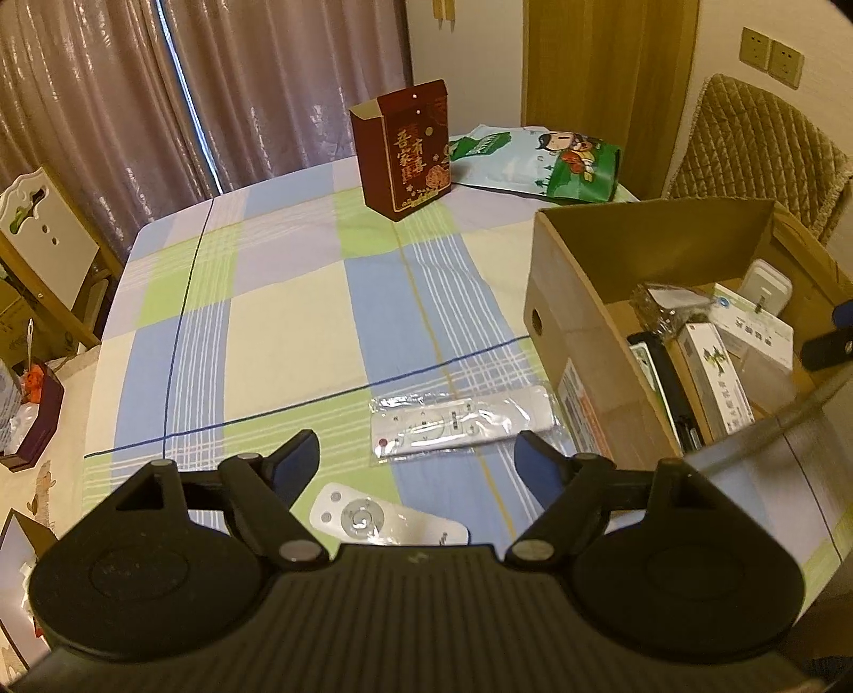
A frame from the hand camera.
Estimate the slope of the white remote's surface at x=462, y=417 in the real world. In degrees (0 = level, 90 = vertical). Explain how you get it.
Normal (right, down, forward): (-0.16, -0.53, -0.83)
Up: (-0.06, -0.60, -0.80)
Result: 7°
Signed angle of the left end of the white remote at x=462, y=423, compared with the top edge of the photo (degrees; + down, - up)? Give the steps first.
Ends: left x=371, y=439; right x=552, y=403
Result: 11
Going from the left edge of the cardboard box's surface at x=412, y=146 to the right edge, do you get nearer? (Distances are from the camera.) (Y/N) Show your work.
Normal (right, down, forward): (0.67, 0.55, -0.50)
Result: N
